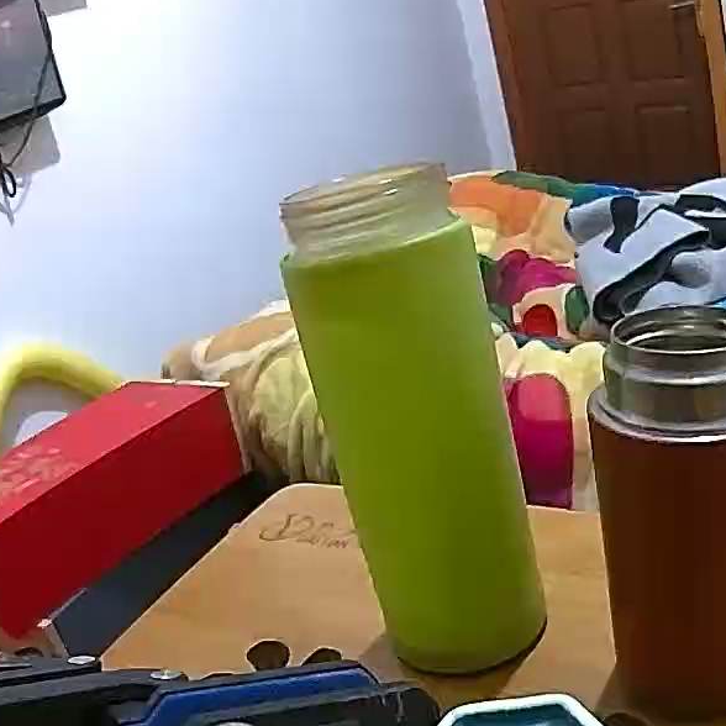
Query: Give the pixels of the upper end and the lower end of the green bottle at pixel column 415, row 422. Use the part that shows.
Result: column 364, row 174 and column 471, row 672
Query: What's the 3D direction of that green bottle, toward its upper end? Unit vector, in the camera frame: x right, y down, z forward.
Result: (-0.22, -0.93, -0.29)
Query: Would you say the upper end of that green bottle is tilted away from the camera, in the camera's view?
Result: nope
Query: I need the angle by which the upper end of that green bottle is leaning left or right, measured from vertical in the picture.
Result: 12 deg left
